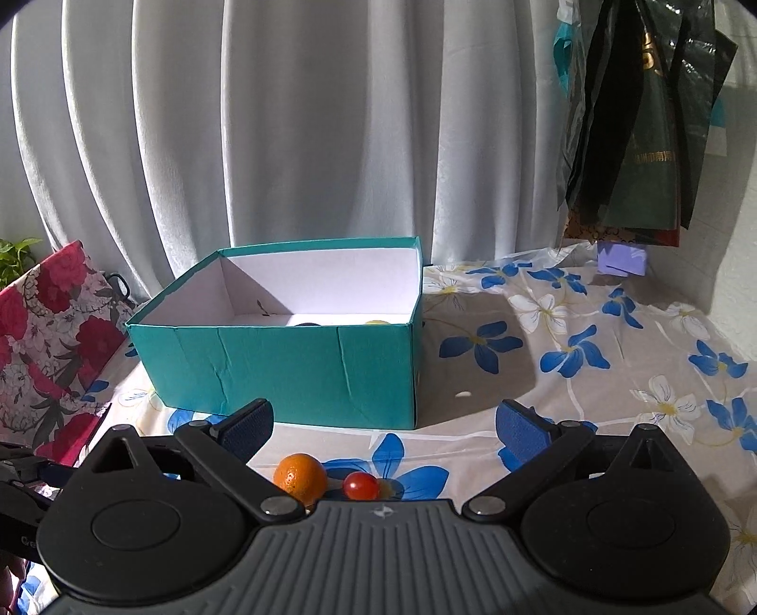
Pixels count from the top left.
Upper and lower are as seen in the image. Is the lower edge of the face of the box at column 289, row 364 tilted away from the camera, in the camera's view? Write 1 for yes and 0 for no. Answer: 1
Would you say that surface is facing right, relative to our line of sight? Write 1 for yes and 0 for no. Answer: 0
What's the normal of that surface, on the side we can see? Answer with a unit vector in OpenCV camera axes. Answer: x=-0.11, y=0.49, z=-0.86
